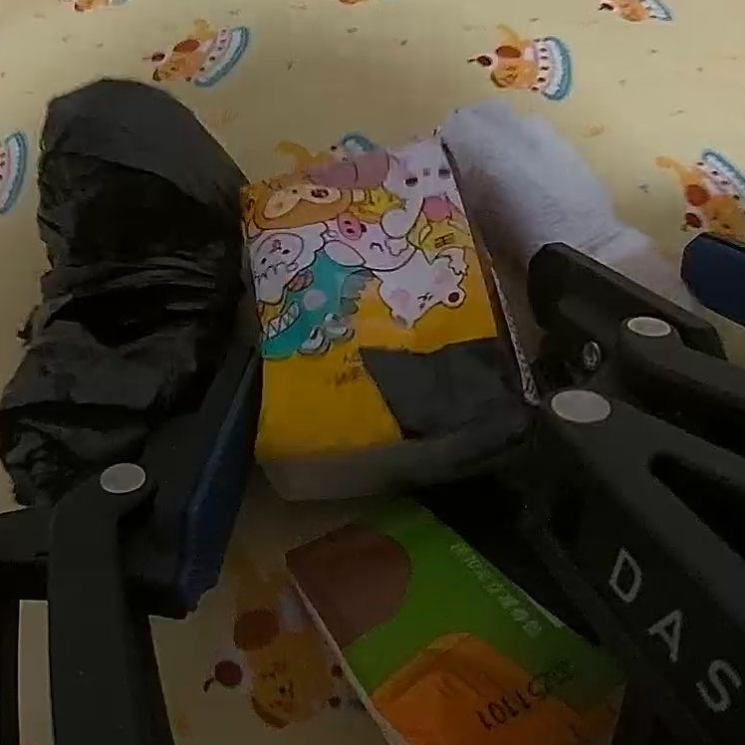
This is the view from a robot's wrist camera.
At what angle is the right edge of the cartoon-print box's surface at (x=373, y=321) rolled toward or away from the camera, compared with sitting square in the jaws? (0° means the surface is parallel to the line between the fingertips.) 2 degrees toward
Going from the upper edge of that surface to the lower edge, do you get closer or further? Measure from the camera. Closer
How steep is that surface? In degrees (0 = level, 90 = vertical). 4 degrees
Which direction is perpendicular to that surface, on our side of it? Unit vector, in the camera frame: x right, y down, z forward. (-0.04, -0.45, -0.89)
